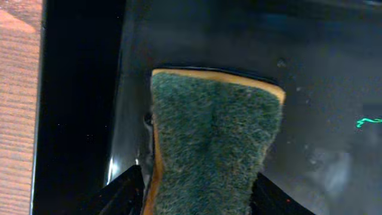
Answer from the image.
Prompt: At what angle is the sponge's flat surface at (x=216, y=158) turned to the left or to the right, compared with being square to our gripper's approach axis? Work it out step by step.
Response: Normal (right, down, forward): [-0.05, -0.03, -1.00]
Fingers: [0.01, -0.44, 0.90]
Result: 3° left

